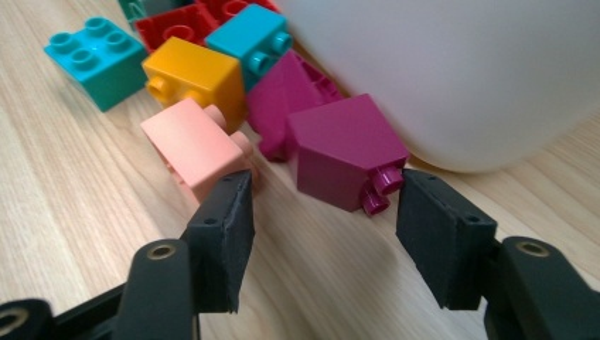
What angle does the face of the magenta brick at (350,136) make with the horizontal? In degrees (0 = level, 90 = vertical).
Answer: 1 deg
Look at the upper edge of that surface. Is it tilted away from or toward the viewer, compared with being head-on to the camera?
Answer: away from the viewer
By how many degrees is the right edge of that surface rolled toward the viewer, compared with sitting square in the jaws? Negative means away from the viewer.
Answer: -2
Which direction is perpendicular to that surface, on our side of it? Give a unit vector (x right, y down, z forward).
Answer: (0.04, -0.51, -0.86)
